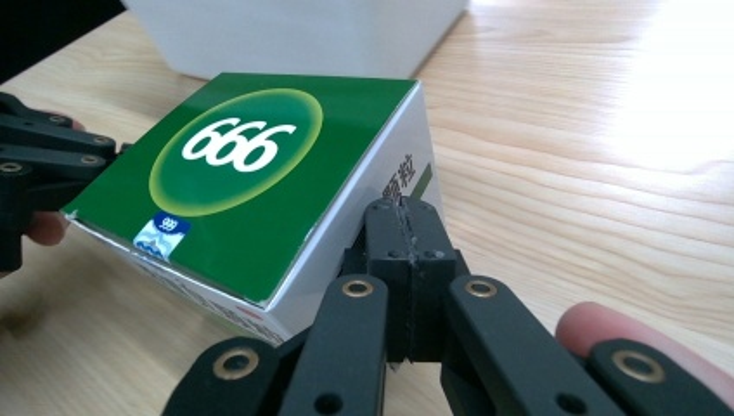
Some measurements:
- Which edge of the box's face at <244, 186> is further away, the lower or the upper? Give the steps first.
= Normal (right, down, forward): x=-0.21, y=-0.61, z=-0.76
Result: Upper
